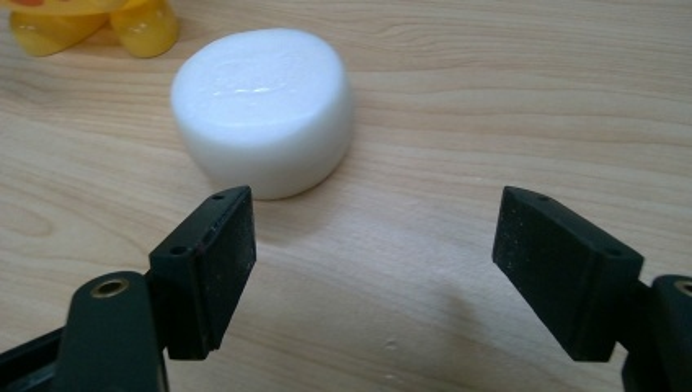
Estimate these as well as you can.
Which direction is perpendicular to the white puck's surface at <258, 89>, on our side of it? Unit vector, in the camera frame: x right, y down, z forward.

x=-0.03, y=-0.49, z=-0.87

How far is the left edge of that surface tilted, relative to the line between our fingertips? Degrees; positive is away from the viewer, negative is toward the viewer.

2

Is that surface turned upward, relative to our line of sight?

yes

